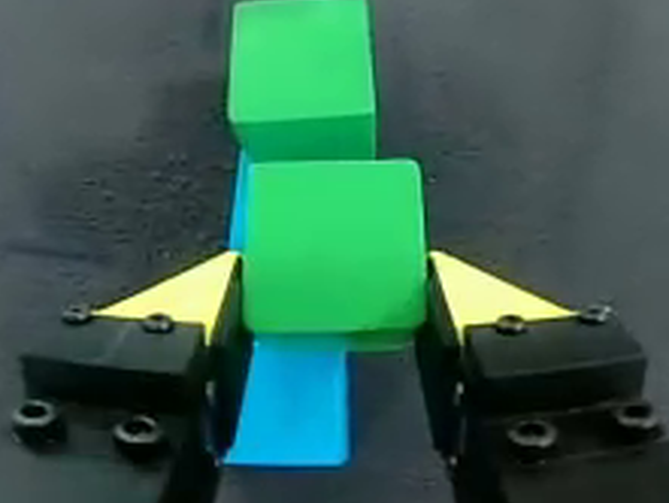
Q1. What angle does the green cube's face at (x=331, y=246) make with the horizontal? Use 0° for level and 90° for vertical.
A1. 3°

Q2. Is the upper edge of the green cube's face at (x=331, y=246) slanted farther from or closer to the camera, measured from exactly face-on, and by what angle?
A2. 13° farther

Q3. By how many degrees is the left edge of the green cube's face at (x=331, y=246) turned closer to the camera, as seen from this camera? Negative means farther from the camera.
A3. -2

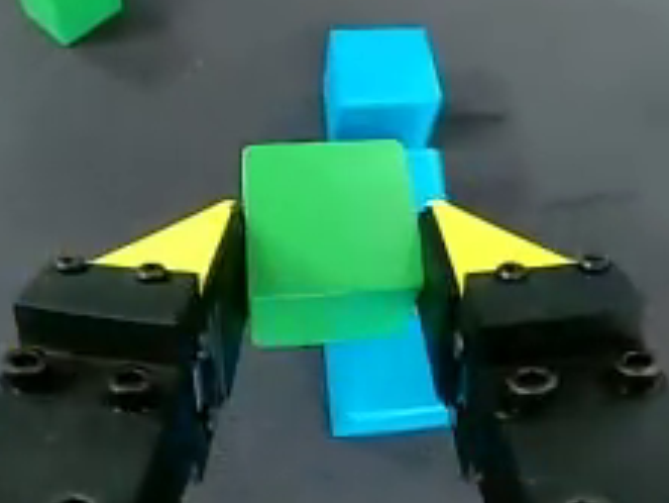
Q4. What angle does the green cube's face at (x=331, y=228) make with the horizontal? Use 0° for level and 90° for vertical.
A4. 3°

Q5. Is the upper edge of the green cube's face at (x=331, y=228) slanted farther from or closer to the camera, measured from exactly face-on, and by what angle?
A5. 26° farther

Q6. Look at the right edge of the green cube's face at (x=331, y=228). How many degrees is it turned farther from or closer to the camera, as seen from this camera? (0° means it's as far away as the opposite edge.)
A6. 3° farther

